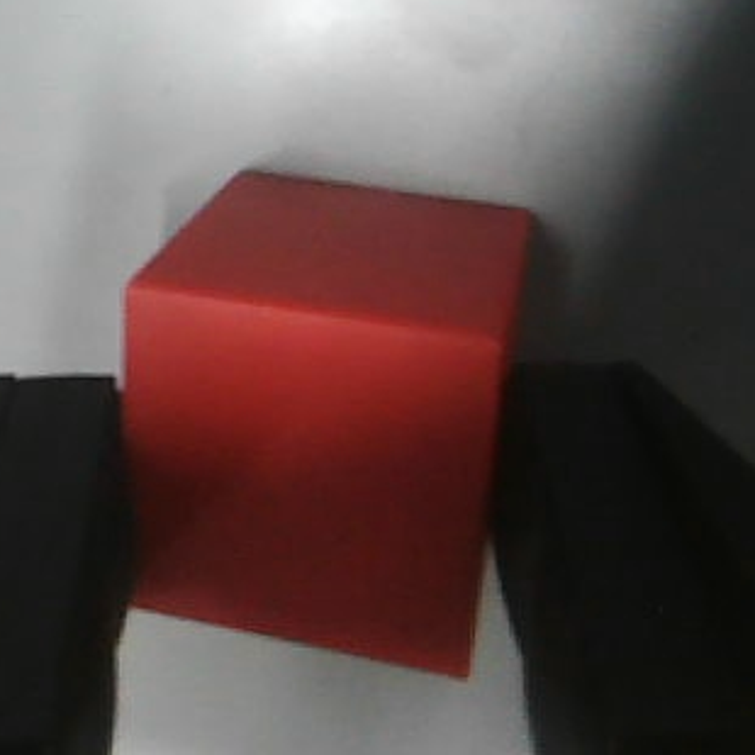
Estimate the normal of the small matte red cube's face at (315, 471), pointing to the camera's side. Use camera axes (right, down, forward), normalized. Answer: (-0.13, 0.43, -0.89)
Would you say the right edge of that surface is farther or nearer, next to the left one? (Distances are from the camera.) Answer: nearer
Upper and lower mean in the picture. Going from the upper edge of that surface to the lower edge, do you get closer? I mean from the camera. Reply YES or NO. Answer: NO
